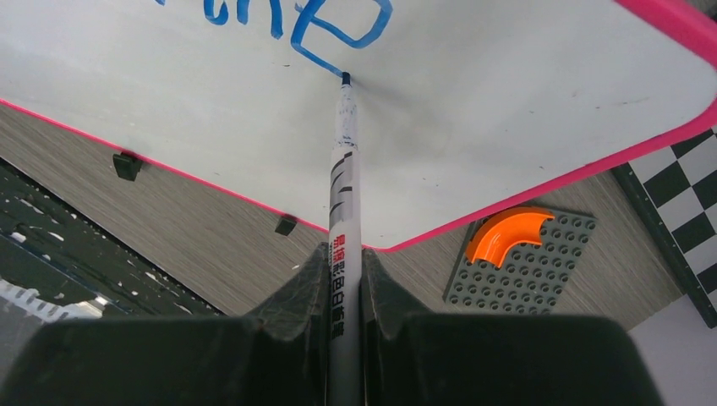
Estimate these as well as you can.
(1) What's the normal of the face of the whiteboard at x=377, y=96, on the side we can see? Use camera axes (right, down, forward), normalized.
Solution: [-0.28, 0.88, -0.38]
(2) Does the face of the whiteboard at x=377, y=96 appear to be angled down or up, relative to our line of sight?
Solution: Down.
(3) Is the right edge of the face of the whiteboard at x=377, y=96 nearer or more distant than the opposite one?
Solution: Nearer.
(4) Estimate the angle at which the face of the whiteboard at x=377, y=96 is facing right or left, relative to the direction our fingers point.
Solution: 18 degrees left.
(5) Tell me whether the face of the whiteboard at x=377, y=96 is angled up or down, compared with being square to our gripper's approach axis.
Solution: Down.
